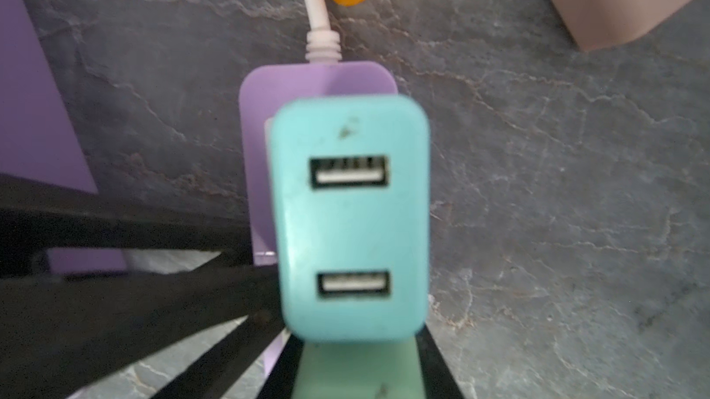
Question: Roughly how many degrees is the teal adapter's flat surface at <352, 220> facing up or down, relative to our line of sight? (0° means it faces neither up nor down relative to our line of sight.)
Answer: Down by 19 degrees.

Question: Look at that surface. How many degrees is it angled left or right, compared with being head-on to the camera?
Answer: Left by 3 degrees.

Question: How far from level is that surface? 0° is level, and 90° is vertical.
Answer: 1 degree.

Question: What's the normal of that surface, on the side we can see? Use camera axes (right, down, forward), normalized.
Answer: [-0.04, 0.27, -0.96]

